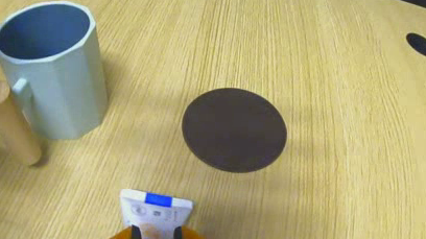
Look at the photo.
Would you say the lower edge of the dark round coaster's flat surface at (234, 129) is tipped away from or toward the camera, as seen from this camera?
toward the camera
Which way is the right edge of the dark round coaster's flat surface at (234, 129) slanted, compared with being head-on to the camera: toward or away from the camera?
away from the camera
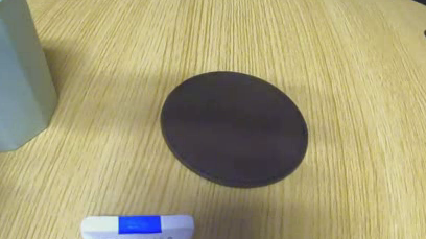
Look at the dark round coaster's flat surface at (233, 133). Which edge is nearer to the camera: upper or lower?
the lower edge
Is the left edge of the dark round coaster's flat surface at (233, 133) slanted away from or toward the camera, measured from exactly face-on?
toward the camera
